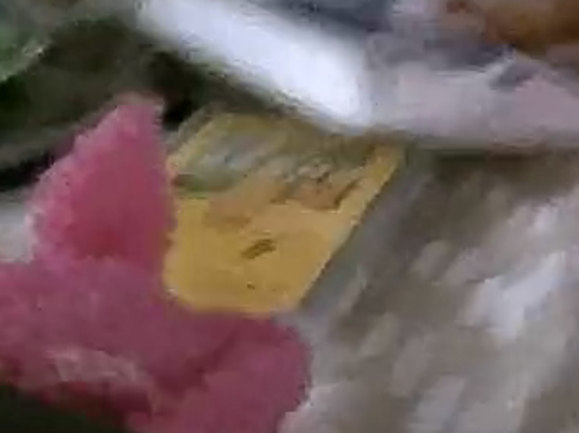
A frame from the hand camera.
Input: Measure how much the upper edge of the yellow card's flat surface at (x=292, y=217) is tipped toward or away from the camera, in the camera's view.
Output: 62 degrees away
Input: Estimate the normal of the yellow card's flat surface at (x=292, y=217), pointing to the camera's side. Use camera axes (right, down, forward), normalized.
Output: (-0.07, -0.88, -0.46)
